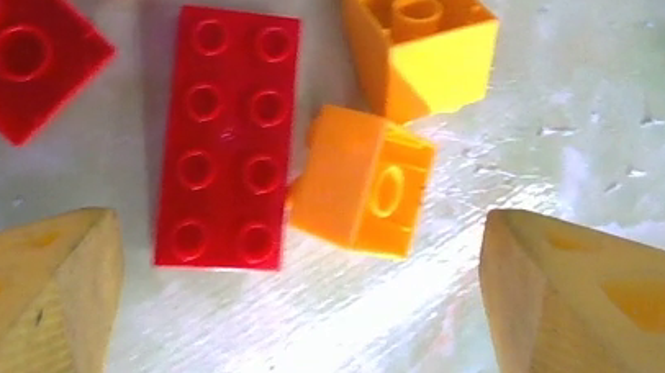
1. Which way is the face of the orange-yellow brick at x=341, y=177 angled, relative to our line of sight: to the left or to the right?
left
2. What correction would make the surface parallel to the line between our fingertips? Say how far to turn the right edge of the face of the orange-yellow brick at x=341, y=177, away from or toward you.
turn it 33 deg away from me
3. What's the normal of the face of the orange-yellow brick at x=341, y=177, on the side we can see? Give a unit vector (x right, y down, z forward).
[-0.51, -0.14, -0.85]
